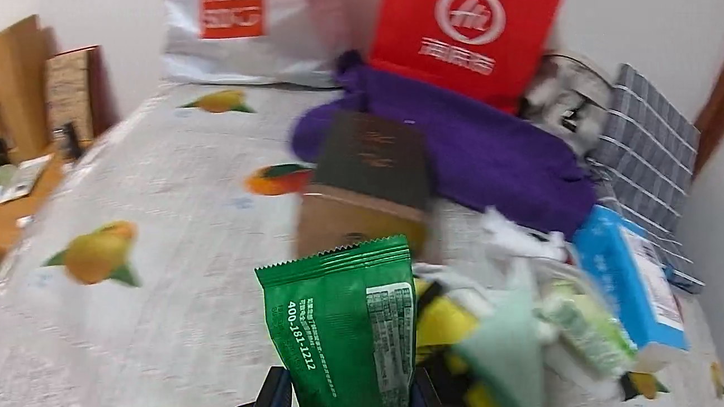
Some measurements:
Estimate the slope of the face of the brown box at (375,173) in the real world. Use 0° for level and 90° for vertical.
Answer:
1°
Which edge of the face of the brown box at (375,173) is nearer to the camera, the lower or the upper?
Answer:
lower
